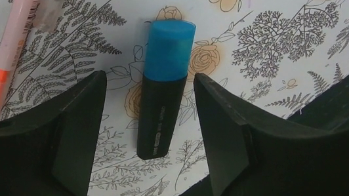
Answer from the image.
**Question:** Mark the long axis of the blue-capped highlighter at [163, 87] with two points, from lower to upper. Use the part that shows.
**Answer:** [151, 161] and [174, 19]

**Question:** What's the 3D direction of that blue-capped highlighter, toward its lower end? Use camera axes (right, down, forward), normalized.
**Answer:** [-0.16, 0.77, 0.62]

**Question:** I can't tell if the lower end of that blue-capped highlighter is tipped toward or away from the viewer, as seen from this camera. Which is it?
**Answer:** away from the viewer

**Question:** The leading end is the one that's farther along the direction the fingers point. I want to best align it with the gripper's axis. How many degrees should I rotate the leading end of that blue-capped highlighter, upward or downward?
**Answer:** turn it 68° downward

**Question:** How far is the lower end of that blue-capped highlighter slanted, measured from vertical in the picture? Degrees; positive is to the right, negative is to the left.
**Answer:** -10

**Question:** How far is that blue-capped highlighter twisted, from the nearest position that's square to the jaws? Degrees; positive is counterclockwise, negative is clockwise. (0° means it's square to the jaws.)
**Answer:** -7

